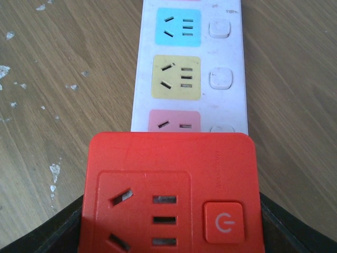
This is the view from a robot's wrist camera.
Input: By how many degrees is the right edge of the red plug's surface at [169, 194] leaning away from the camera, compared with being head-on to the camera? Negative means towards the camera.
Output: 0
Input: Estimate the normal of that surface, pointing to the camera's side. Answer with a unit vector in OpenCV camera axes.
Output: x=-0.01, y=-0.25, z=-0.97
